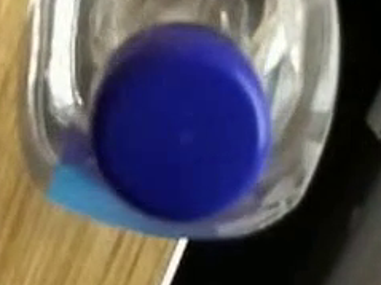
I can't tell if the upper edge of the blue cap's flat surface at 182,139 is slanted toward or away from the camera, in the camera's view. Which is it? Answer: Toward
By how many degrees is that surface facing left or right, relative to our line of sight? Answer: 0°
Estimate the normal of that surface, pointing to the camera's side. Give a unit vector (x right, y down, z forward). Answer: (0.01, 0.16, -0.99)
